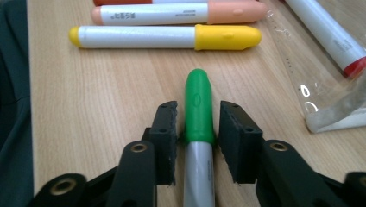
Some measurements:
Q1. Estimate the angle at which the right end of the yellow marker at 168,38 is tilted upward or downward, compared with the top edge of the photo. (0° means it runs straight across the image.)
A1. 0°.

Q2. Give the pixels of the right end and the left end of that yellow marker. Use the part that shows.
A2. 261,38 and 69,38

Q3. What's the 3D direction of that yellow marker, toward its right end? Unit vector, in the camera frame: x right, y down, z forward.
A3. [1.00, 0.00, 0.02]

